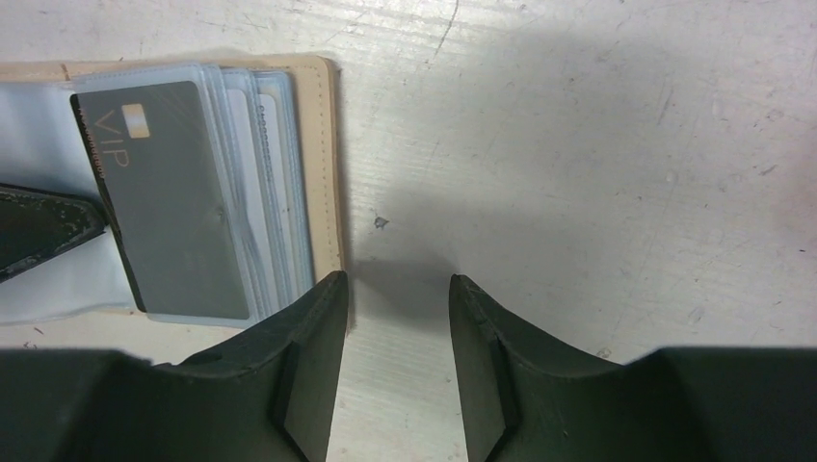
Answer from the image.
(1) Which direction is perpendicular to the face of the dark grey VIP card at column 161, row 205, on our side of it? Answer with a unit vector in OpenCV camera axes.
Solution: x=-0.19, y=0.30, z=-0.94
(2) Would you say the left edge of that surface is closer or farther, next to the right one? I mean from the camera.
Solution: farther
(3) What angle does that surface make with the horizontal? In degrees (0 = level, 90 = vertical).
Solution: 3 deg
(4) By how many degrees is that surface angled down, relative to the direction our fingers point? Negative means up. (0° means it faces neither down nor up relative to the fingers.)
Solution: -32
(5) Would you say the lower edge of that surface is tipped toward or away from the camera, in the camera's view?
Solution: away
